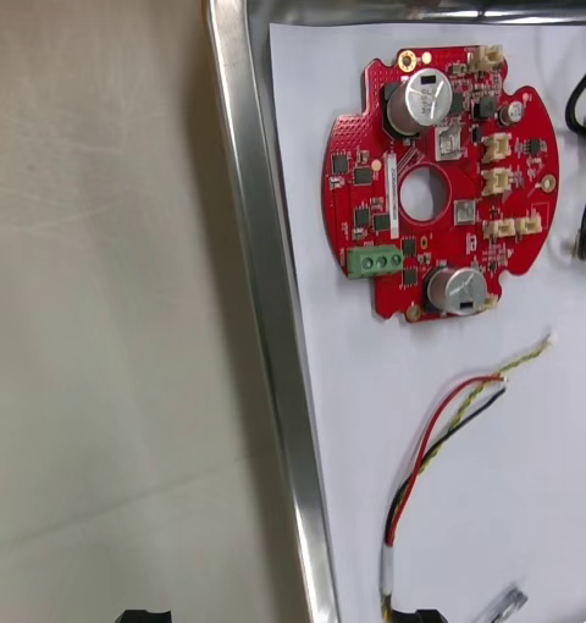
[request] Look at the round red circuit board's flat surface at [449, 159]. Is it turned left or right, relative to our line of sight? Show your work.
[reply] Normal (right, down, forward): (0.36, 0.10, -0.93)
Result: Right.
